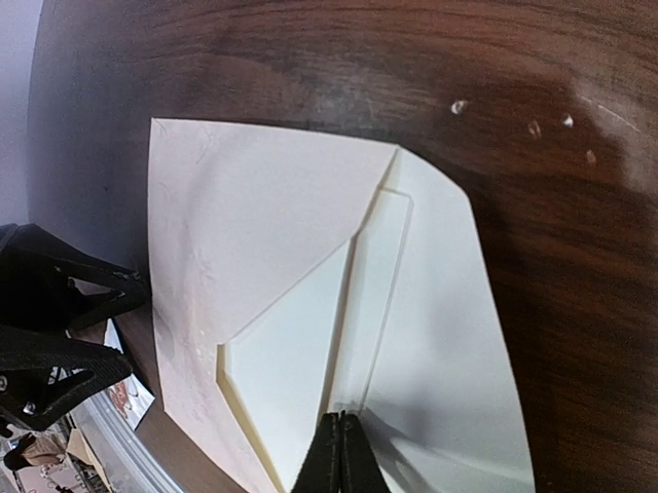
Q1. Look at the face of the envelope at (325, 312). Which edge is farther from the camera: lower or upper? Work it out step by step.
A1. Normal (right, down, forward): [-0.58, 0.17, -0.80]
Result: lower

